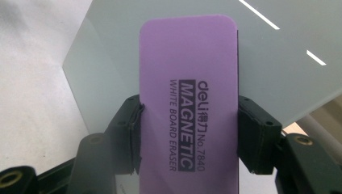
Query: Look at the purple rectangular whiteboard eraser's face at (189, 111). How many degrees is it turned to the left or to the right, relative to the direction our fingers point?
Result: 11° left.
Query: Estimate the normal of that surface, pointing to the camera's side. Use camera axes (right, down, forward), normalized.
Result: (-0.18, -0.01, -0.98)
